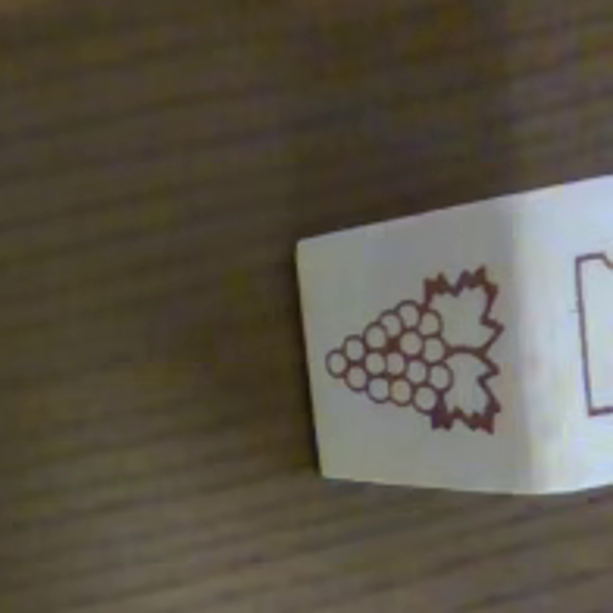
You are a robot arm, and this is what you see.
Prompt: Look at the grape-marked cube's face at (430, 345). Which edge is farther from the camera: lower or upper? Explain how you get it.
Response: Normal (right, down, forward): [-0.78, 0.12, -0.62]
Result: The lower edge.

